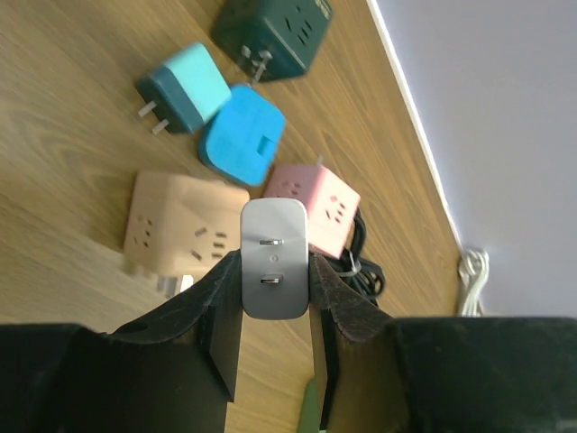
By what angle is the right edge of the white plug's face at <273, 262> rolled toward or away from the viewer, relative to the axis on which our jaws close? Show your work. Normal (right, down, forward): (0.02, -0.03, -1.00)
Line between the fingertips: (1.00, -0.01, -0.01)
Result: Away from the viewer by 2°
